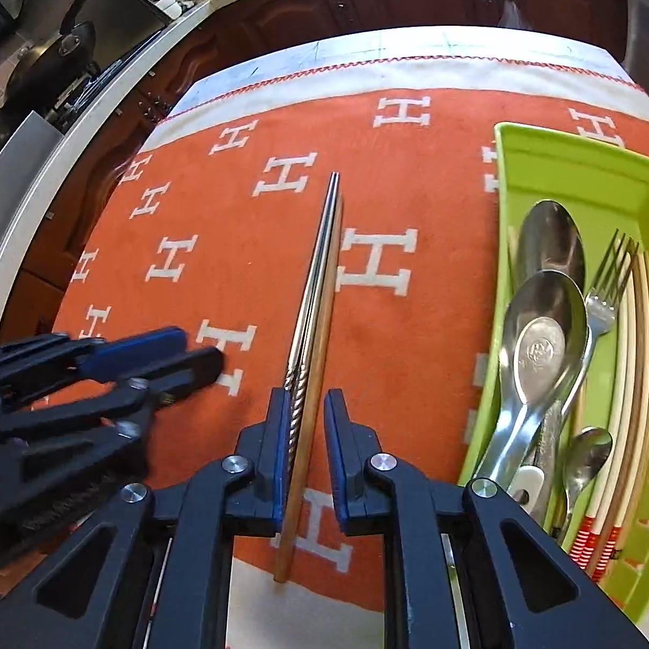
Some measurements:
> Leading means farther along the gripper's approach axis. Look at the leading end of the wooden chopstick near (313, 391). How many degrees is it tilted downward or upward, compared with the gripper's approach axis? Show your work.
Ends: upper (341, 195); lower (280, 582)
Axis, lower to upper (right, down, forward): x=0.14, y=-0.94, z=0.30
Fingers: x=-0.06, y=-0.27, z=0.96
Result: up by 57 degrees
